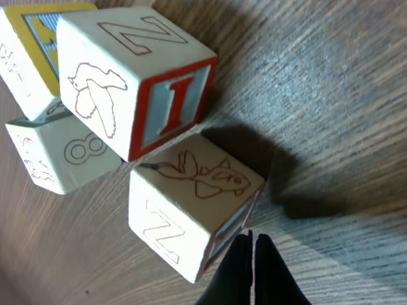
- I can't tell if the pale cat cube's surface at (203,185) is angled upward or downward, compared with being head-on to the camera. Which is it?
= up
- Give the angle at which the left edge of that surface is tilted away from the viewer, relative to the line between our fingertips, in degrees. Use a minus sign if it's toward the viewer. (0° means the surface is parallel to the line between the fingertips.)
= -17
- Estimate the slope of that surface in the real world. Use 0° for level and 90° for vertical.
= 90 degrees
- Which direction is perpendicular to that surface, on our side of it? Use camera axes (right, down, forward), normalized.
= [0.19, -0.71, -0.68]
